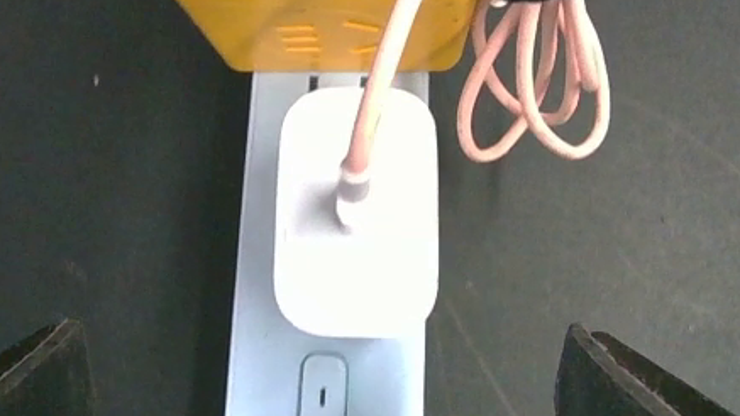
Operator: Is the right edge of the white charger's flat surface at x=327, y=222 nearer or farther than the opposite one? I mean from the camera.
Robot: nearer
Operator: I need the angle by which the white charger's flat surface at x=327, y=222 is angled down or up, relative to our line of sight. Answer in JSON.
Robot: {"direction": "up", "degrees": 8}
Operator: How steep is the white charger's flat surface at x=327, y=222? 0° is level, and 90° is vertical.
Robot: 6°
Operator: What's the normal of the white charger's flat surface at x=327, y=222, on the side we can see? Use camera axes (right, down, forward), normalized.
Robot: [-0.12, -0.15, -0.98]
